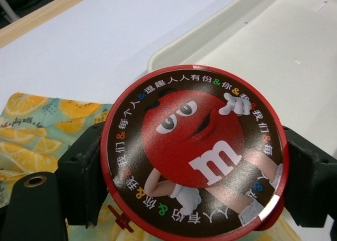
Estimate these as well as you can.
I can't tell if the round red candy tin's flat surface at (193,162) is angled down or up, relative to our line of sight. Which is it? Up.
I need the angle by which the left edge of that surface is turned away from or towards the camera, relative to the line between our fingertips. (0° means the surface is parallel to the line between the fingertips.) Towards the camera by 1°.
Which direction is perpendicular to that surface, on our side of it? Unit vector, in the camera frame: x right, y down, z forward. [0.02, -0.40, -0.92]
